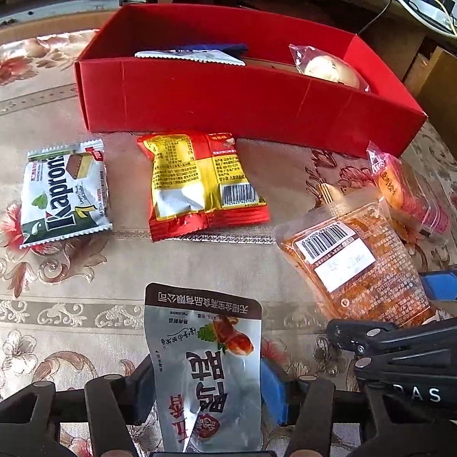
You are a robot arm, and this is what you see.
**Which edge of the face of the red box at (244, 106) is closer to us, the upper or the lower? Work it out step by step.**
Normal (right, down, forward): [0.04, 0.83, -0.56]
Result: upper

